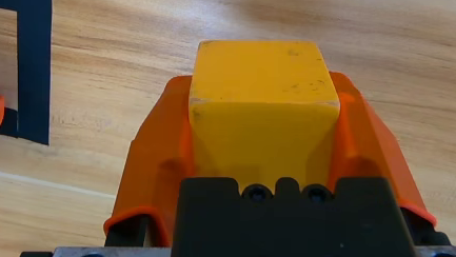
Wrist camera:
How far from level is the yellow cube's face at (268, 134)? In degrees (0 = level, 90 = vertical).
8°
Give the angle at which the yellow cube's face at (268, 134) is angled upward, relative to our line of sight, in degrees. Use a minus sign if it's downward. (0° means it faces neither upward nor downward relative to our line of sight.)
-36
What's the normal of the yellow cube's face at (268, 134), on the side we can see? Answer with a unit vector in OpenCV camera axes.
(-0.02, 0.58, -0.82)
